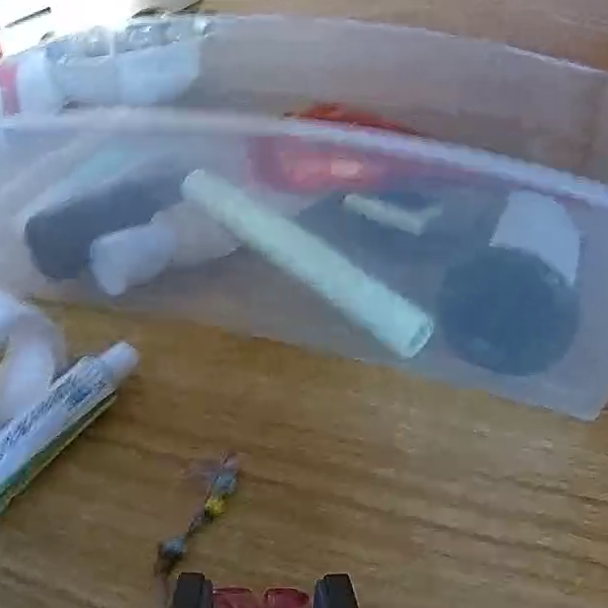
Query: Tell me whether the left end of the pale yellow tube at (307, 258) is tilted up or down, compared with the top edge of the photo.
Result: Up
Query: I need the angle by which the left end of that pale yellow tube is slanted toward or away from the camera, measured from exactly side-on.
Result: 8° toward the camera
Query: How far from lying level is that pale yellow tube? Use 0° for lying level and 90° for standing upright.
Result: 33°
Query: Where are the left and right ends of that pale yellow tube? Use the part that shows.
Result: (186, 177) and (424, 346)
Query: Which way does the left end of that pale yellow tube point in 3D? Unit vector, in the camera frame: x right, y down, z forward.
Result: x=-0.80, y=-0.57, z=-0.18
